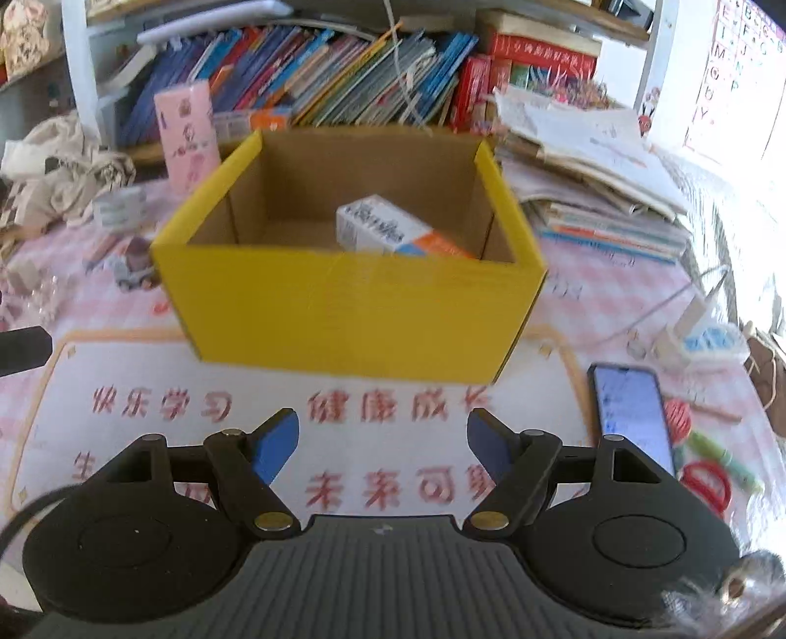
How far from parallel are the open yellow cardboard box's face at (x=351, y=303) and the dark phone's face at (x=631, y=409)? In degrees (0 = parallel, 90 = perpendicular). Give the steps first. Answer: Normal (right, down, forward): (-0.02, 0.74, -0.67)
Other normal: (-0.01, -0.69, -0.72)
Result: 89°
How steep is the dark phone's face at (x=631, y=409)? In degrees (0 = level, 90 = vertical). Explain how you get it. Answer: Normal (right, down, forward): (-0.01, -0.69, -0.72)
Up: (0.08, -0.67, -0.74)
Result: 5°
